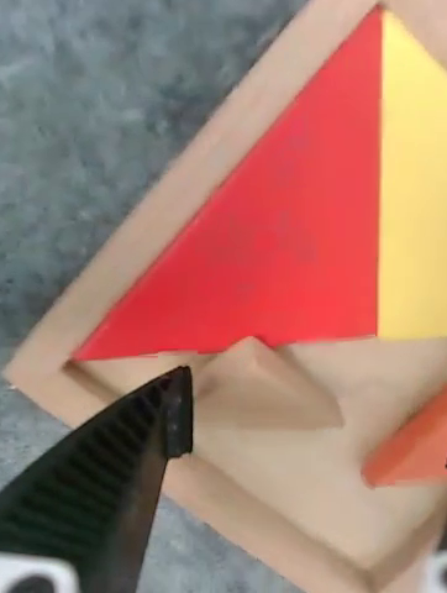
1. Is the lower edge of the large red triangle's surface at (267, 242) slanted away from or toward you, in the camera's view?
Away from me.
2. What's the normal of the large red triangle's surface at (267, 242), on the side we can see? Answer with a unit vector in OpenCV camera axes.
x=0.01, y=0.29, z=-0.96
